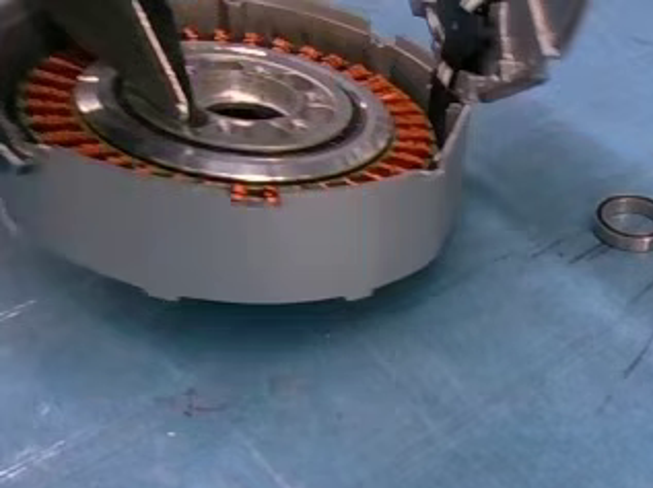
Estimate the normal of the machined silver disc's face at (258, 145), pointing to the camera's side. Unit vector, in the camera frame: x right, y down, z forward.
x=-0.01, y=-0.81, z=-0.59
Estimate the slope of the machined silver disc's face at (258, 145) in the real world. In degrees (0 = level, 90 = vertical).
6°
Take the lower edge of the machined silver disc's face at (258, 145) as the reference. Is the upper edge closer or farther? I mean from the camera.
farther
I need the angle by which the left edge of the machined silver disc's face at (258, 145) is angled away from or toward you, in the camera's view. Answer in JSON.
{"direction": "away", "degrees": 4}
